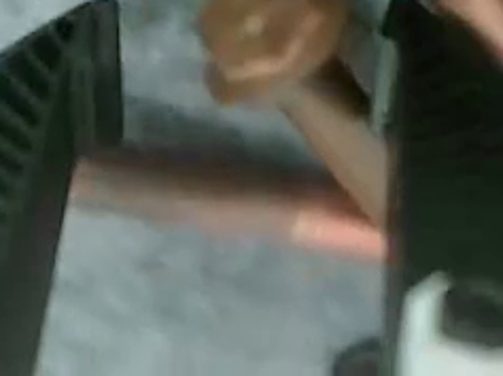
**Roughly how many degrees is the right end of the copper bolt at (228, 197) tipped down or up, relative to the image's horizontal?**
down by 11°

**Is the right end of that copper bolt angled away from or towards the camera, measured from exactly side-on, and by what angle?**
away by 10°

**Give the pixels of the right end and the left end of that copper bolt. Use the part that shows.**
(387, 229) and (75, 167)

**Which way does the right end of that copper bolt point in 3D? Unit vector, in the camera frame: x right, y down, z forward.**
x=0.97, y=0.17, z=0.19

